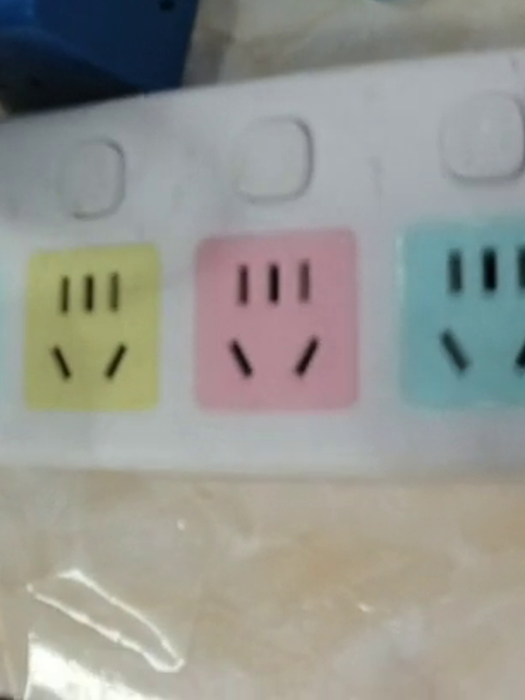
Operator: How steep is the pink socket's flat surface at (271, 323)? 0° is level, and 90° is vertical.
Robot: 4°
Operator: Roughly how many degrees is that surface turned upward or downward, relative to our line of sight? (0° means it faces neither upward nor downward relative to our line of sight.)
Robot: 4° upward
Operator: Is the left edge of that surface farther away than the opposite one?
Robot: Yes
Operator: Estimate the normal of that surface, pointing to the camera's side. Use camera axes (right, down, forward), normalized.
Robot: (-0.46, -0.04, -0.89)
